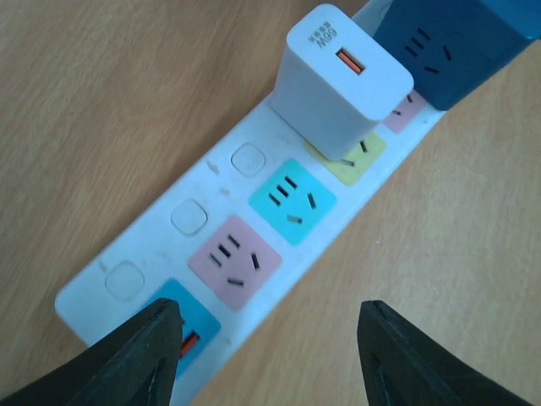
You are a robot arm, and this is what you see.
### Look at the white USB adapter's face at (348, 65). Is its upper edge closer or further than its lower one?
Further

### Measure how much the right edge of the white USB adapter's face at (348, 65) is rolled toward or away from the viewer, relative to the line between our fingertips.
Away from the viewer by 5 degrees

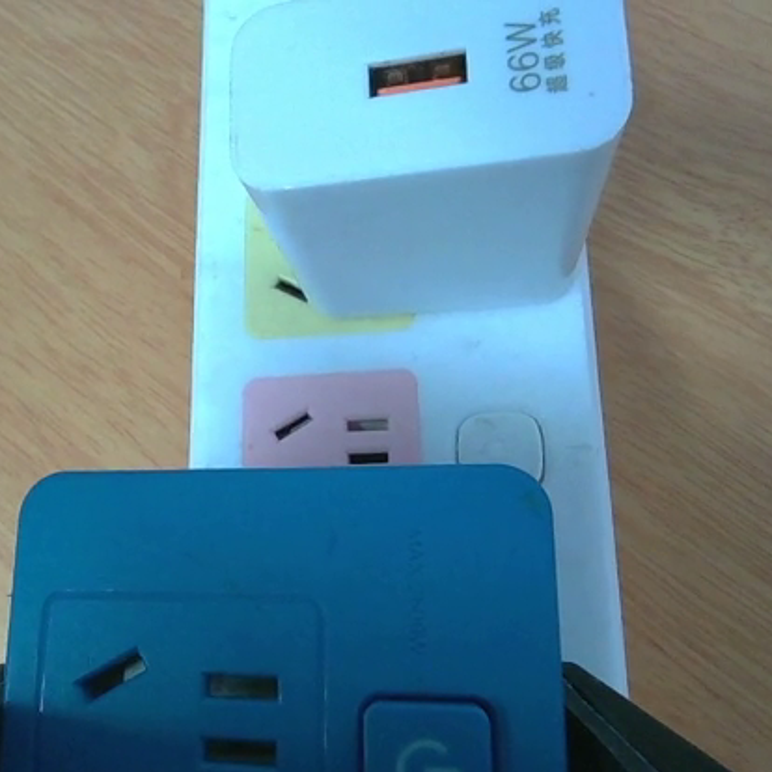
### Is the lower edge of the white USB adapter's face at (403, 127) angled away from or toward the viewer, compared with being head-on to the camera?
Toward the viewer

